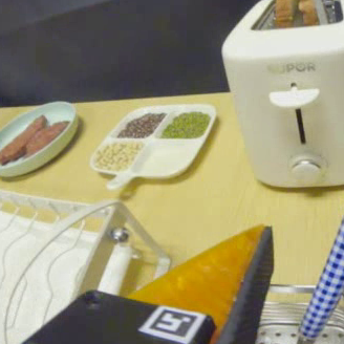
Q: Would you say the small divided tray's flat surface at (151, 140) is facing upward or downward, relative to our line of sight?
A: Up
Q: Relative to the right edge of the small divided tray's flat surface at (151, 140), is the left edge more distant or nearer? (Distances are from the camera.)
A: More distant
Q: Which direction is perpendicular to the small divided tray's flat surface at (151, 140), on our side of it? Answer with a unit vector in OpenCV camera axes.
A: [-0.35, -0.71, -0.61]
